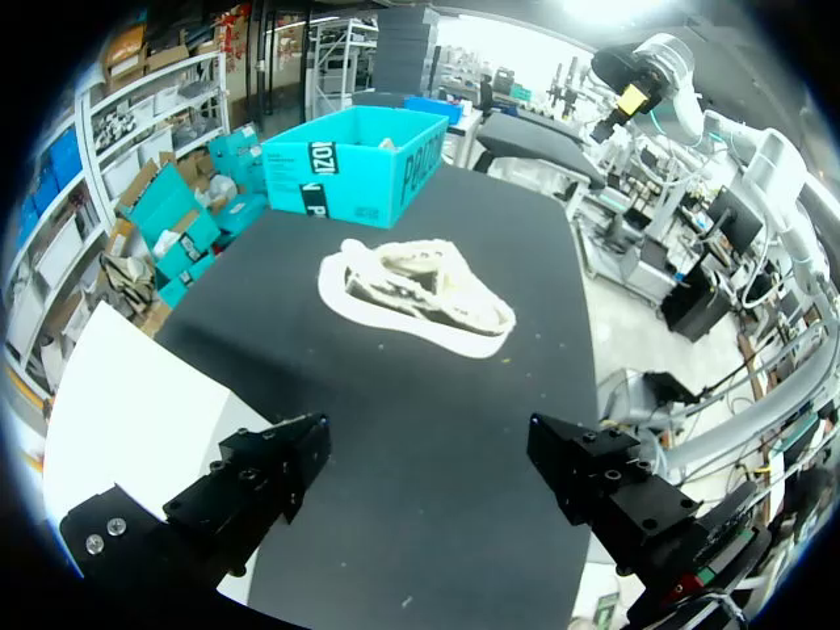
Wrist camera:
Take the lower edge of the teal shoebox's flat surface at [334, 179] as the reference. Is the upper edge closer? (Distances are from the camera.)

yes

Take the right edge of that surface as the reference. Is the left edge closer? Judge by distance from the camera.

no

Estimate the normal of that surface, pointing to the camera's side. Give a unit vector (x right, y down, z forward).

[-0.25, 0.75, -0.62]

